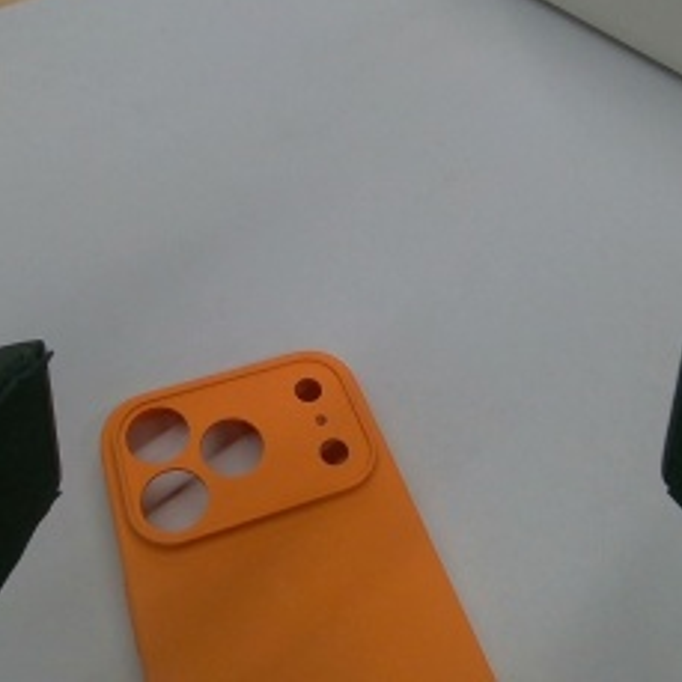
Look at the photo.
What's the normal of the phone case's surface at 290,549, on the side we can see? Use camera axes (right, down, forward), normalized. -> x=0.11, y=-0.53, z=-0.84
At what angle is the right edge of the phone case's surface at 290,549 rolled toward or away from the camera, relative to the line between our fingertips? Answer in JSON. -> {"direction": "away", "degrees": 3}
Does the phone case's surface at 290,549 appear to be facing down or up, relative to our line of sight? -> up
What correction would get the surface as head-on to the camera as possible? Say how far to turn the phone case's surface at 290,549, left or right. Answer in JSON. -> {"turn": "left", "degrees": 3}
